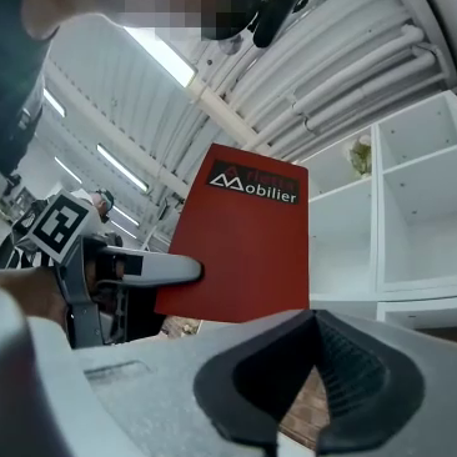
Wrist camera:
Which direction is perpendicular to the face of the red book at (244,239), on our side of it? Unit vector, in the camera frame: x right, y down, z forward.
x=0.02, y=-0.39, z=-0.92
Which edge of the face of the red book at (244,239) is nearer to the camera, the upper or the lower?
Lower.
